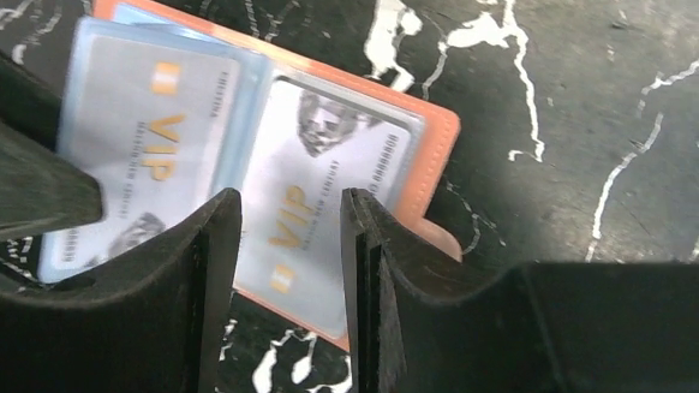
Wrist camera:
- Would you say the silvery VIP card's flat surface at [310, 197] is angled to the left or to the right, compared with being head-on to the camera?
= Left.
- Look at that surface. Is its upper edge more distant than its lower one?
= No.
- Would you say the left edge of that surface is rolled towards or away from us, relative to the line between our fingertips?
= Away.
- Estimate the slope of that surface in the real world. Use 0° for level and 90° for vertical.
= 1°.
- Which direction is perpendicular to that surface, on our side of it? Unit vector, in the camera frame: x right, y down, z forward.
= (-0.25, 0.27, -0.93)
